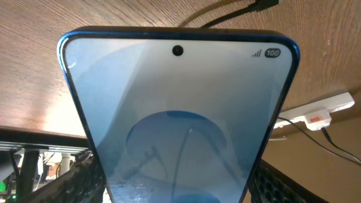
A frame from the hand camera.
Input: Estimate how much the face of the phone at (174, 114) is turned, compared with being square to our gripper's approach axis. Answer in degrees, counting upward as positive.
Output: -4
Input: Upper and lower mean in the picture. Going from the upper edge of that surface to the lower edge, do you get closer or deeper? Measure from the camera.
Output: deeper
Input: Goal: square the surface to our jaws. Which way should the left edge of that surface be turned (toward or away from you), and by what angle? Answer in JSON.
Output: {"turn": "toward", "degrees": 1}
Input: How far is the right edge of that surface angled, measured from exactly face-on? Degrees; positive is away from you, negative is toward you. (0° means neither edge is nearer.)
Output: -3
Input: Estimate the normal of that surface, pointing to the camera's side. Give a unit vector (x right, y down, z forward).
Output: (-0.02, 0.50, -0.87)
